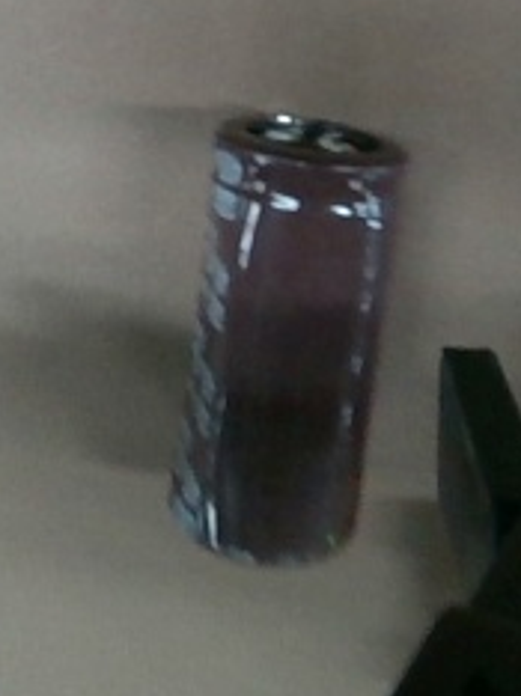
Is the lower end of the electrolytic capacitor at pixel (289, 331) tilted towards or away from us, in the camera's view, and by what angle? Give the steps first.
Ends: lower (262, 564); upper (314, 118)
Axis, upper to lower (right, down, forward): (-0.11, 0.92, 0.37)
Result: 21° away from us

